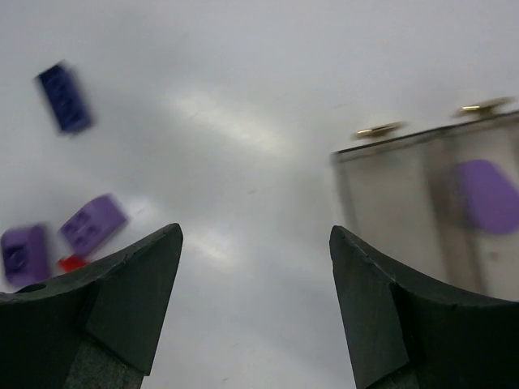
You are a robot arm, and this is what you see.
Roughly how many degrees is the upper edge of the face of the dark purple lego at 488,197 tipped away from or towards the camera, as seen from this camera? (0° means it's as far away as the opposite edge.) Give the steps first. Normal (right, down, forward): (-0.12, 0.03, -0.99)
Result: 2° towards the camera
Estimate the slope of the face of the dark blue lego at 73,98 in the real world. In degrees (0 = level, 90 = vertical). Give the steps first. Normal (right, down, forward): (-0.01, 0.00, -1.00)
Up: (-0.14, 0.01, -0.99)
Result: 7°
